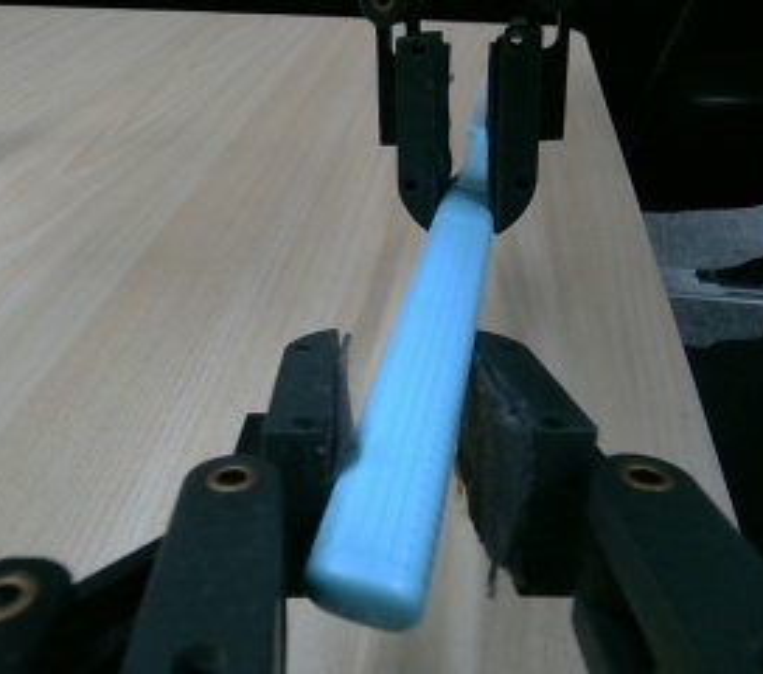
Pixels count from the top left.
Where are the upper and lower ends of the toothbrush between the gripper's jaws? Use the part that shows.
(499, 91) and (357, 622)
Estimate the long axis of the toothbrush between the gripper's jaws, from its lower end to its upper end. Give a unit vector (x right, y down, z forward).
[0.24, -0.66, 0.71]
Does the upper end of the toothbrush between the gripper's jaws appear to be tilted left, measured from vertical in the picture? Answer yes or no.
no
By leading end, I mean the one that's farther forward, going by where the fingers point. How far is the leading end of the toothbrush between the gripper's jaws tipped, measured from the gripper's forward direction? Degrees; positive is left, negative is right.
-17
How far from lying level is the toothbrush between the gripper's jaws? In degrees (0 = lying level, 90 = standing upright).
1 degree
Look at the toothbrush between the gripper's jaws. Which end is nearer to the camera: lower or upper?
lower
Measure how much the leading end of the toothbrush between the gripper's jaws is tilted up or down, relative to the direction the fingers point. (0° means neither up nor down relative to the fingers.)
25 degrees up
